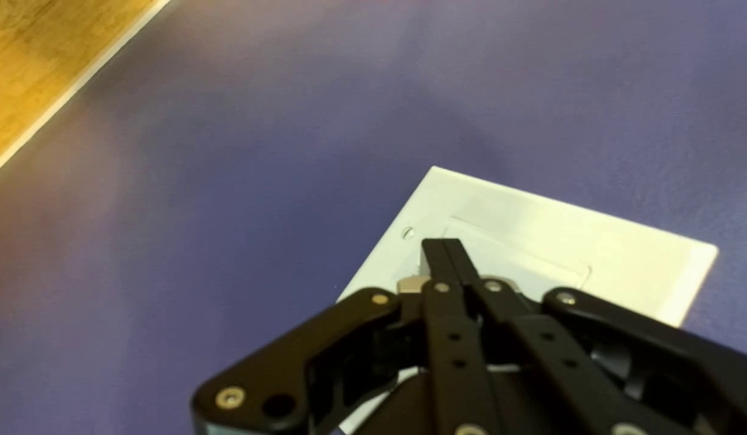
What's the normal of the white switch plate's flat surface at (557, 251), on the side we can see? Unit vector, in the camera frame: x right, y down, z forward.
x=-0.51, y=-0.53, z=-0.68
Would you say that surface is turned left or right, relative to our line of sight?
left
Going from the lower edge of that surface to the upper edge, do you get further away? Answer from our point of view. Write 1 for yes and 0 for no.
1
